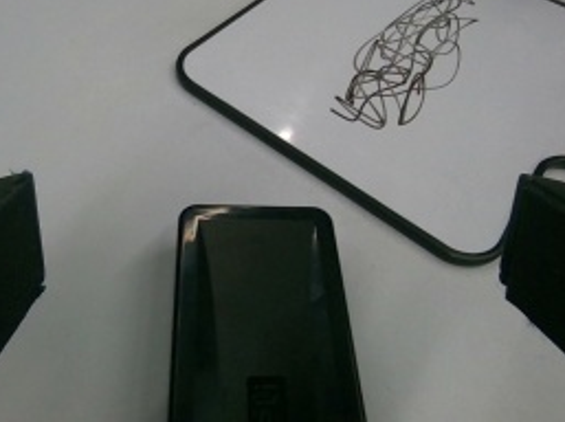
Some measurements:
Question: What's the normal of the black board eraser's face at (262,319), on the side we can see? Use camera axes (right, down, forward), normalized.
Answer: [0.12, -0.52, -0.85]

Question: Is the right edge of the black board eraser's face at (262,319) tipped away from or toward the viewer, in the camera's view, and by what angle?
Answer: Away from the viewer by 5°

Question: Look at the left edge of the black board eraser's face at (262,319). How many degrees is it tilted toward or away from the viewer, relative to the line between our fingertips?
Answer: Toward the viewer by 2°

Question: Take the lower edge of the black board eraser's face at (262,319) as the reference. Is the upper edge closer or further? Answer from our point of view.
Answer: Further

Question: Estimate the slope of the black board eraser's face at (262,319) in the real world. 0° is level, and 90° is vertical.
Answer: 2°

